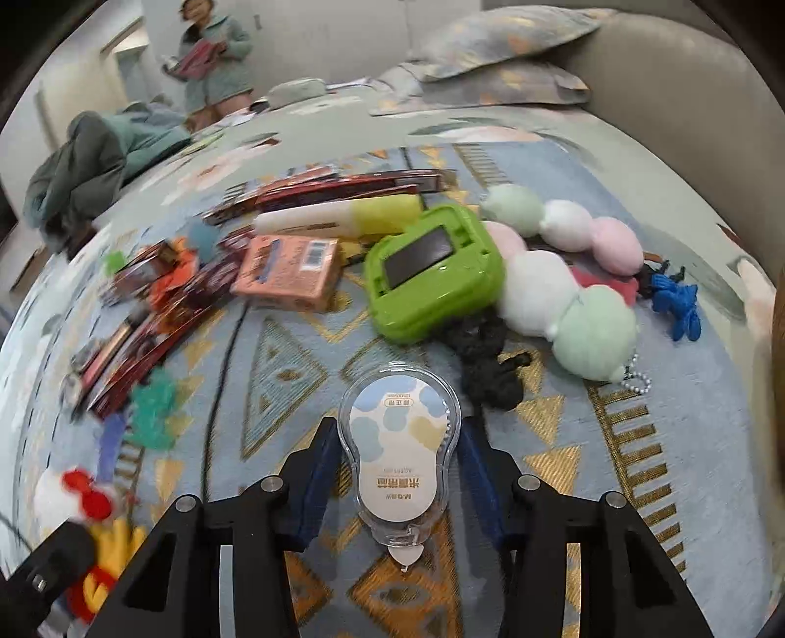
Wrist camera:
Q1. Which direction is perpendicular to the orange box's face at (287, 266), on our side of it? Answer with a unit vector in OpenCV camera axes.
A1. x=-0.06, y=-0.38, z=-0.92

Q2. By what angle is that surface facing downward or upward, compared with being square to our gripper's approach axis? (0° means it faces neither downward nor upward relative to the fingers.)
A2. Up by 32°.

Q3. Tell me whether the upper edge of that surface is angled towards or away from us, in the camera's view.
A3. Away.

